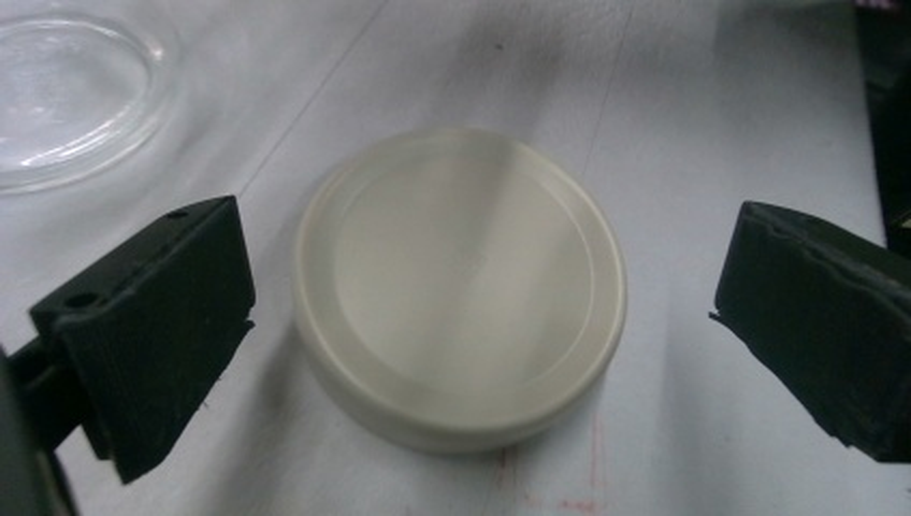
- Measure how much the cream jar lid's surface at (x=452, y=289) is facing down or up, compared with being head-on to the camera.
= 24 degrees up
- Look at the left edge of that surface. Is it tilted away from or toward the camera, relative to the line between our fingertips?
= toward
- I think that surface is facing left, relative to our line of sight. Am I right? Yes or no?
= no
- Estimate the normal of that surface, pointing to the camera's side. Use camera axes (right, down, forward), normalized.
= [0.16, -0.46, -0.87]
